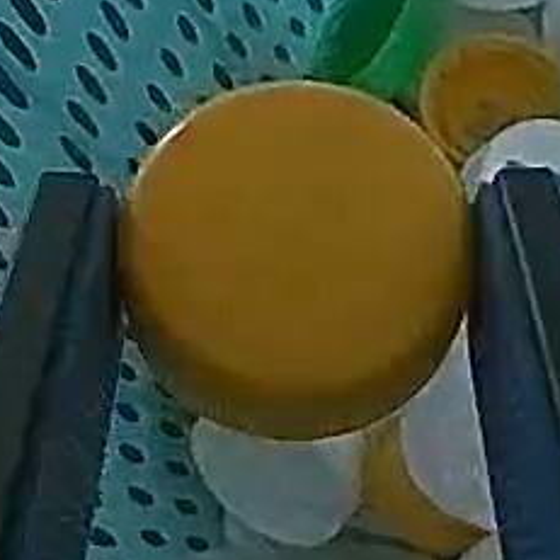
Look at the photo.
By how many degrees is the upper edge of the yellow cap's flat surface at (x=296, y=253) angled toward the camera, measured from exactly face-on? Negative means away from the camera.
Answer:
-22
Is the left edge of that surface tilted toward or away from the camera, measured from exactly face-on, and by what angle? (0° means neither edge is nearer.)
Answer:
Away from the camera by 1 deg
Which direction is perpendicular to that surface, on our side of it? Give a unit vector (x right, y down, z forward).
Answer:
(-0.02, -0.36, -0.93)
